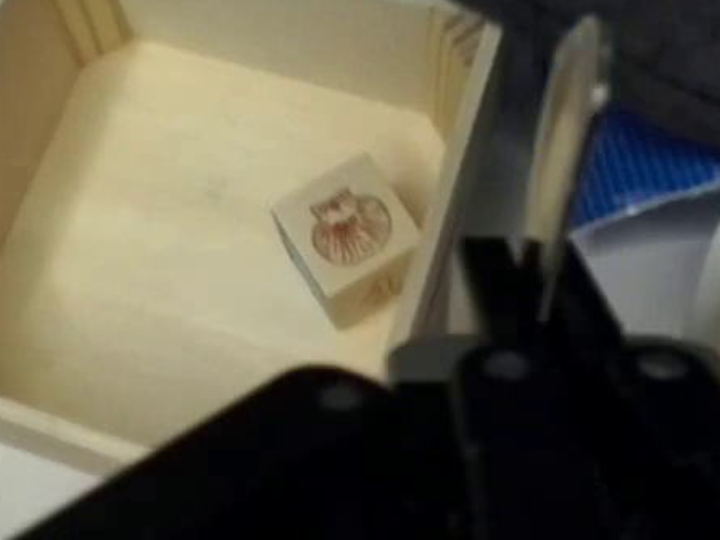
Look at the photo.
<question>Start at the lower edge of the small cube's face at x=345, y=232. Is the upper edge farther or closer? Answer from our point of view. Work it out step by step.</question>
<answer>Normal (right, down, forward): (-0.09, -0.29, -0.95)
Result: Farther.</answer>
